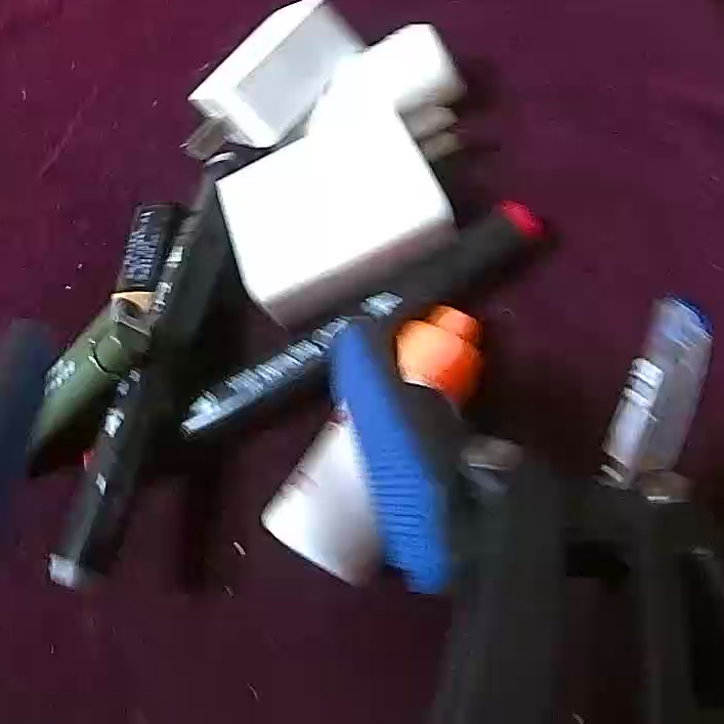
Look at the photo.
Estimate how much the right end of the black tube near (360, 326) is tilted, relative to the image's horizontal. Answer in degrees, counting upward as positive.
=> 31
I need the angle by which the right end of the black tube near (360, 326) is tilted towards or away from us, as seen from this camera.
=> towards by 2°
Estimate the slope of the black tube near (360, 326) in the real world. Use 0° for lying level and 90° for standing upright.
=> 0°
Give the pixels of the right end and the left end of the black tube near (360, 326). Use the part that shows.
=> (534, 212) and (178, 426)
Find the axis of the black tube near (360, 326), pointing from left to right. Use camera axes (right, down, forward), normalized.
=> [0.86, -0.50, -0.06]
